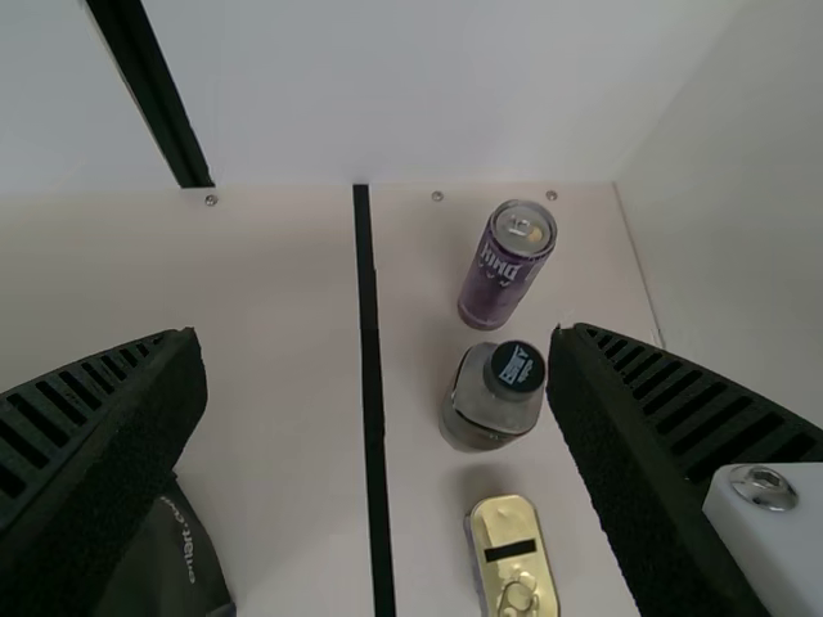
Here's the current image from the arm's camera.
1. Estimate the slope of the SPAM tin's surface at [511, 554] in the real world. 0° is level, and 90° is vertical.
2 deg
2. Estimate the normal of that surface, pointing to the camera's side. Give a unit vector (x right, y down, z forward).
(0.05, -0.41, -0.91)
